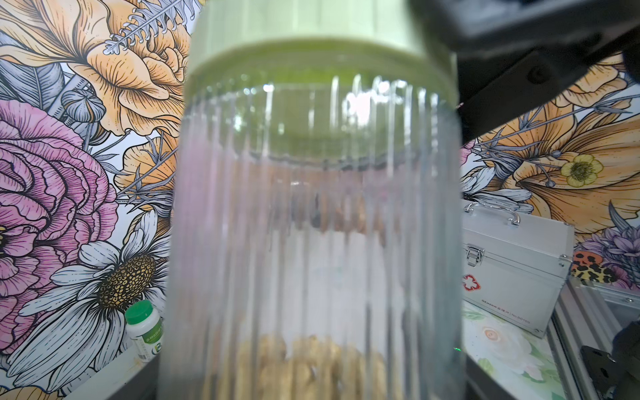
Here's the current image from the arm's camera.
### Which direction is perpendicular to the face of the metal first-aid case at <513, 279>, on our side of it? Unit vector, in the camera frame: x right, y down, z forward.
(-0.67, 0.28, -0.69)

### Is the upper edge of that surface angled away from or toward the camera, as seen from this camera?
toward

